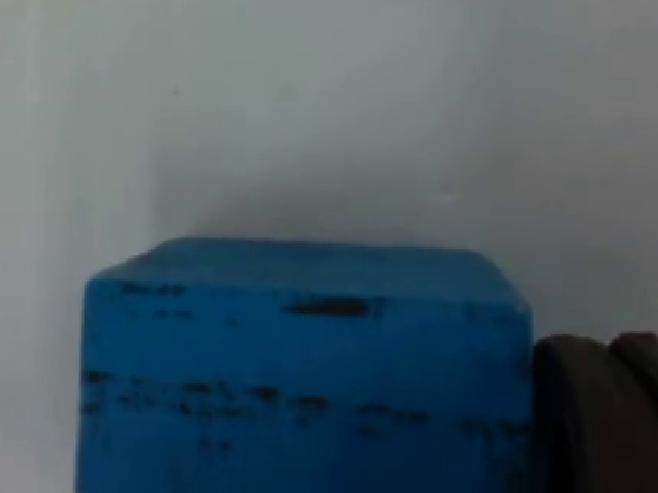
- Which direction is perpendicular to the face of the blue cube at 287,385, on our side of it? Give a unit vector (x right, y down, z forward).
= (-0.11, 0.00, -0.99)
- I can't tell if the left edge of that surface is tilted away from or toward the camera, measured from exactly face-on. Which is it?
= Away from the camera
